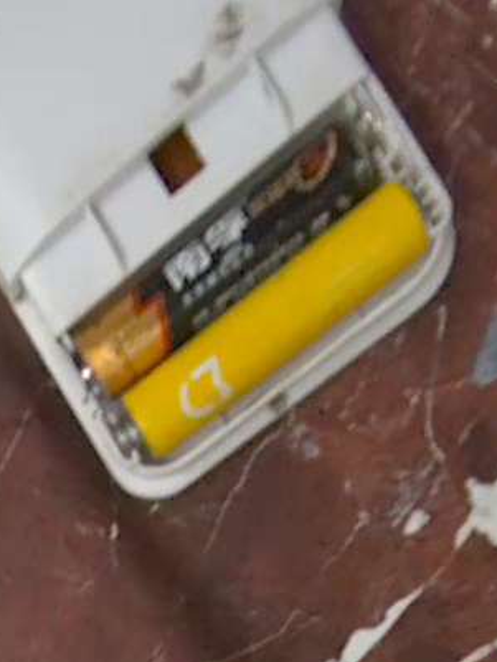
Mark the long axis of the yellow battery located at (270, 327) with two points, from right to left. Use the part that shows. (420, 208) and (139, 432)
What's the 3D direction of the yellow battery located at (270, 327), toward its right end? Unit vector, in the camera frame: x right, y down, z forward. [0.82, -0.55, 0.17]
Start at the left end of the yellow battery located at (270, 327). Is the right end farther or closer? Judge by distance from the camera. farther
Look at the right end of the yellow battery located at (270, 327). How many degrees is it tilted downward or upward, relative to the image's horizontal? up by 39°
